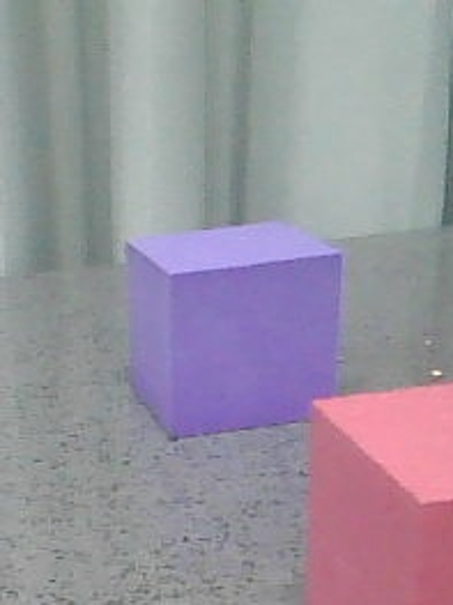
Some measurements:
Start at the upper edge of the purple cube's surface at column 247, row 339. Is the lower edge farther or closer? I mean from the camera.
farther
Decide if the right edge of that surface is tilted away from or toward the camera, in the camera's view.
away from the camera
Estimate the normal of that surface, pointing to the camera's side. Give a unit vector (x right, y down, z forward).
x=0.30, y=0.26, z=-0.92
